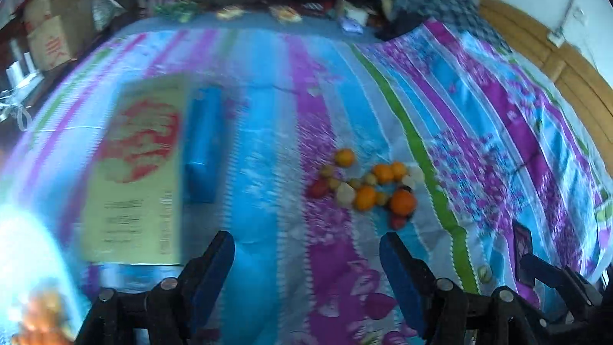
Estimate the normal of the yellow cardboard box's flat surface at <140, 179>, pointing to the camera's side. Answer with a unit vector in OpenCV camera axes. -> x=0.18, y=-0.46, z=-0.87
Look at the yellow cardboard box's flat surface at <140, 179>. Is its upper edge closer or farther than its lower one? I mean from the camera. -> Farther.
